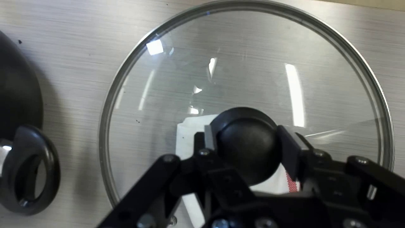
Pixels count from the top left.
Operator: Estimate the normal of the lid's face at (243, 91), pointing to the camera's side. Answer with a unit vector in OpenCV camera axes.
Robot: (0.01, 0.09, -1.00)
